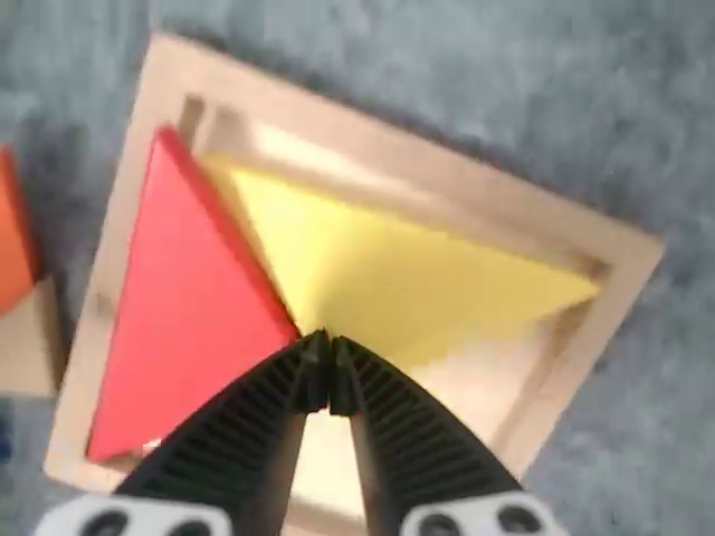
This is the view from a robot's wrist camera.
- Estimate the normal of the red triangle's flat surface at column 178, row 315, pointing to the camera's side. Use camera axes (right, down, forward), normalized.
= [-0.02, 0.35, -0.93]
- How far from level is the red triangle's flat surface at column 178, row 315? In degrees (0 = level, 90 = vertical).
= 2°
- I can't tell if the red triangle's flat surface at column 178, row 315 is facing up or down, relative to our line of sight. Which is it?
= down
